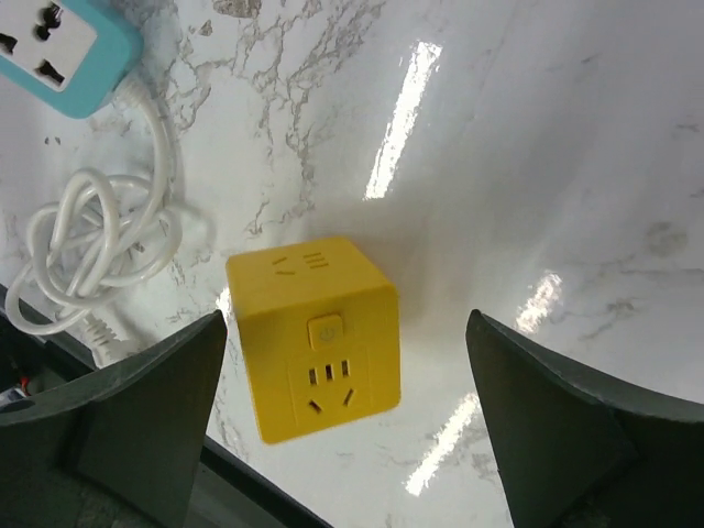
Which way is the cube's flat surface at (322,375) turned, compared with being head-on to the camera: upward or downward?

Downward

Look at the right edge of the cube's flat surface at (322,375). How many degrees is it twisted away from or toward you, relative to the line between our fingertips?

15° away from me

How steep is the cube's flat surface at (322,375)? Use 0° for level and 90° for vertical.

42°

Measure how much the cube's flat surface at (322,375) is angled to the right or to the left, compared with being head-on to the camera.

15° to the right

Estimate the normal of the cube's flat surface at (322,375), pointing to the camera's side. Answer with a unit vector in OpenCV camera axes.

x=0.27, y=0.31, z=-0.91

